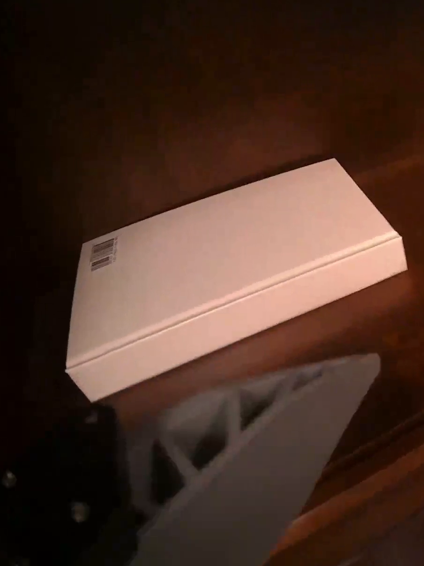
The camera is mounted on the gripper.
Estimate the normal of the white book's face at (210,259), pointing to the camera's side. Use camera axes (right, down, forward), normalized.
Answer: x=-0.37, y=-0.74, z=-0.56
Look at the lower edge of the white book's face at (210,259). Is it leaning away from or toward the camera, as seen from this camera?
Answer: toward
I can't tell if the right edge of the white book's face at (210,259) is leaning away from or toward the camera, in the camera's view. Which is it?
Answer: toward
